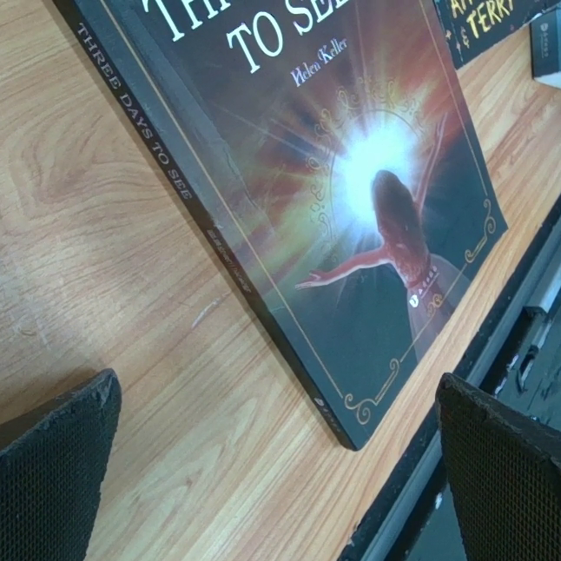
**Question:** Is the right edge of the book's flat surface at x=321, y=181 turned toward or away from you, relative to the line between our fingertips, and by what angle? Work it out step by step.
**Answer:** Normal (right, down, forward): (0.68, 0.01, -0.74)
Line between the fingertips: (1.00, 0.01, 0.00)
Result: Away from me by 42°

